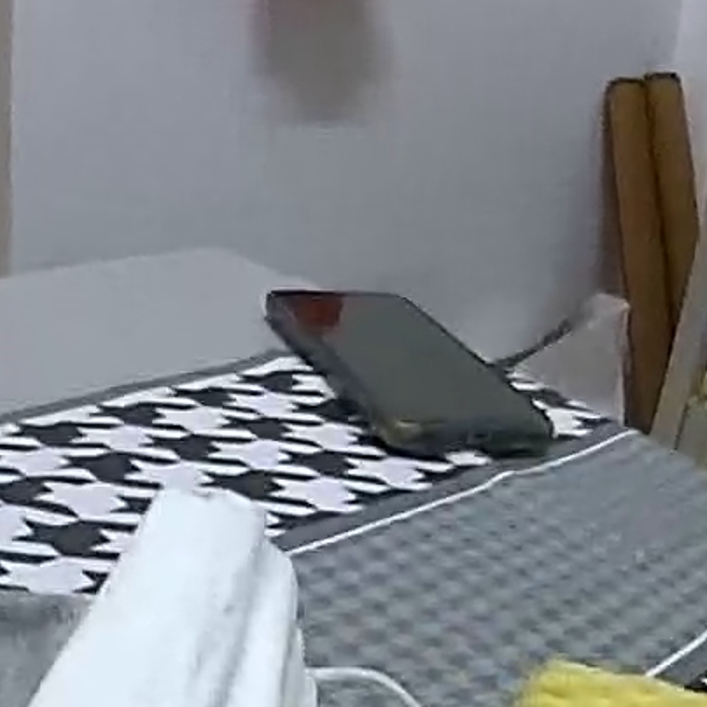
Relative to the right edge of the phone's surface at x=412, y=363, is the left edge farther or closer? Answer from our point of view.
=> Closer.
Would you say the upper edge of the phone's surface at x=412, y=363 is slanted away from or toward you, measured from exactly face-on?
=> Away.
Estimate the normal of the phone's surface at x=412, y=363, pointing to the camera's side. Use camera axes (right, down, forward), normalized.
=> (0.15, -0.93, -0.34)
